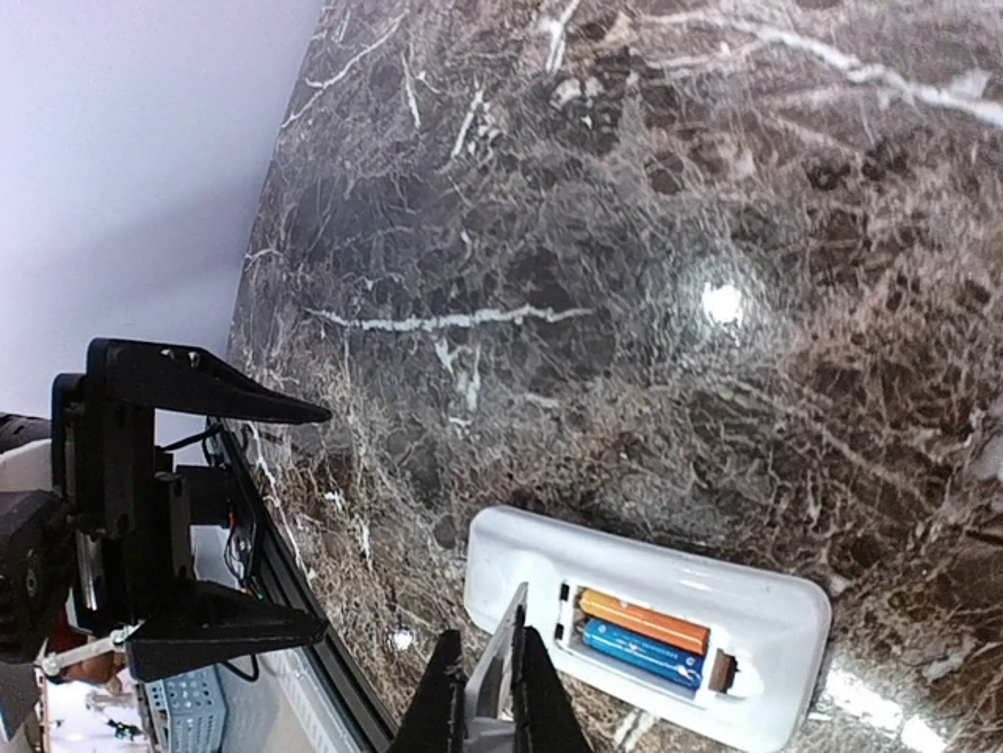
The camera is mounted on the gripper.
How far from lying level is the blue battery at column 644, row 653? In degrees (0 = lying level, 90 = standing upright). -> 1 degree
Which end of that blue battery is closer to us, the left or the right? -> right
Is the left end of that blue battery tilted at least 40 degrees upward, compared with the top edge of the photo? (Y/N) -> N
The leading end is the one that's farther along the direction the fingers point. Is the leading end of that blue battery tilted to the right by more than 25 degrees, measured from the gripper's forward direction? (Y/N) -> N
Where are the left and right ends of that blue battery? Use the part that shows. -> column 584, row 629 and column 704, row 675
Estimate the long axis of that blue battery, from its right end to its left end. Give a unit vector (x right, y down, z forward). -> [-0.65, -0.02, 0.76]
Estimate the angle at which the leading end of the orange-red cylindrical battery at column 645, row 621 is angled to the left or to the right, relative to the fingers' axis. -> 43 degrees left
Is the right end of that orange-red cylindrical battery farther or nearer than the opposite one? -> nearer
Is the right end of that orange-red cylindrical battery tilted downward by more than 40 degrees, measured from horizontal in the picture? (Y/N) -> N
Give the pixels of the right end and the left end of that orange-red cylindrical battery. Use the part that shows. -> column 709, row 643 and column 580, row 597
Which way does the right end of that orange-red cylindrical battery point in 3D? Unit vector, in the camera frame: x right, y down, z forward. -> [0.67, 0.04, -0.74]
